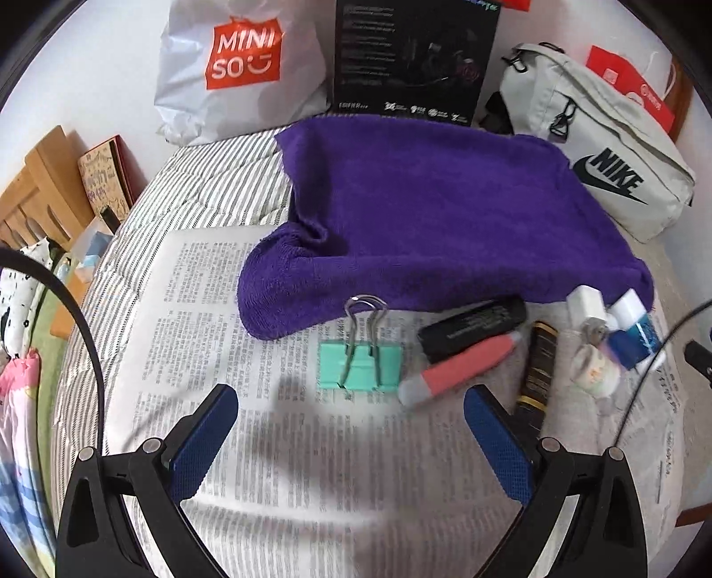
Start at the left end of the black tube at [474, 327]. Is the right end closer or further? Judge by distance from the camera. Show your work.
Ends: right [525, 305]; left [421, 348]
Axis, left to right (right, down, forward): [0.94, -0.27, 0.19]
Result: Further.

